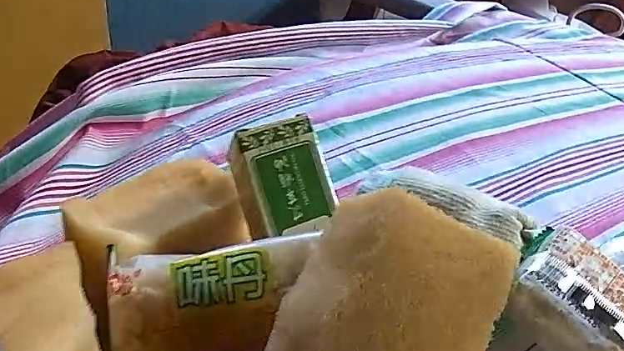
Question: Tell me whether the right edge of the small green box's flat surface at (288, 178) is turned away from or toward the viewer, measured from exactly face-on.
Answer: Away.

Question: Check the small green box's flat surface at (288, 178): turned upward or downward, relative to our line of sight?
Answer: Up.

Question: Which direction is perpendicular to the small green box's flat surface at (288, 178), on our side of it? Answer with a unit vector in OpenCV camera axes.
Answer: [0.23, -0.31, -0.92]

